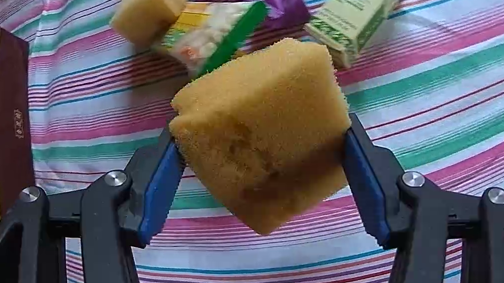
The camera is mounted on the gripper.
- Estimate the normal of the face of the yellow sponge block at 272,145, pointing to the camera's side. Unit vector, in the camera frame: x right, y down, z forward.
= [0.14, 0.53, -0.84]
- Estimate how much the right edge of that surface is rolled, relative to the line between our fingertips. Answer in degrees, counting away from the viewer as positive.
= 10
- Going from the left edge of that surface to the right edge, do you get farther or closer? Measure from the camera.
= Farther.
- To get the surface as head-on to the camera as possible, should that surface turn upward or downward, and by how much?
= Turn it up by 33 degrees.
